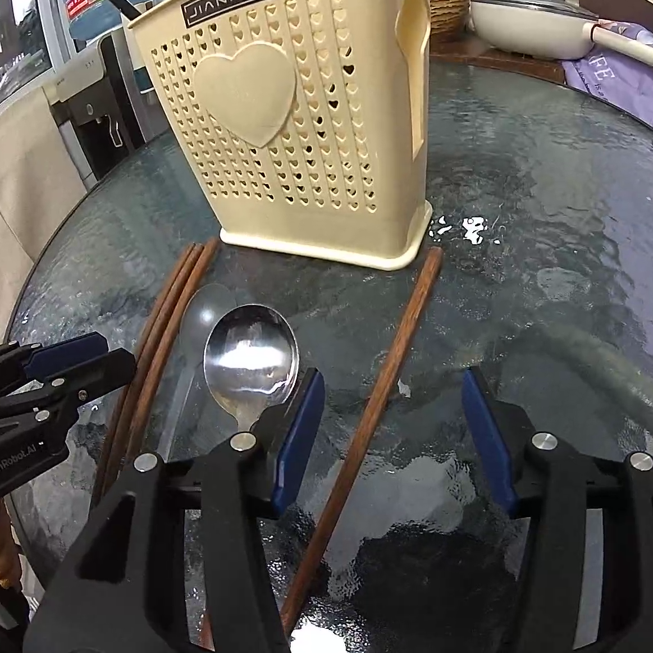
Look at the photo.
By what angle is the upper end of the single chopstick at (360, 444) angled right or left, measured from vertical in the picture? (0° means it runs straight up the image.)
23 degrees right
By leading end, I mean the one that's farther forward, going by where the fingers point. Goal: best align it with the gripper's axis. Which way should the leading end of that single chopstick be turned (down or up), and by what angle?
turn it 37 degrees down
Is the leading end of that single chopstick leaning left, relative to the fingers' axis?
no
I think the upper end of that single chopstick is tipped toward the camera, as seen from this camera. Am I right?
no
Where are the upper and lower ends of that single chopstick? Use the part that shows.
(438, 247) and (277, 631)
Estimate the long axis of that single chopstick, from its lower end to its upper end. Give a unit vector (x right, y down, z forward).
[0.43, -0.80, 0.41]
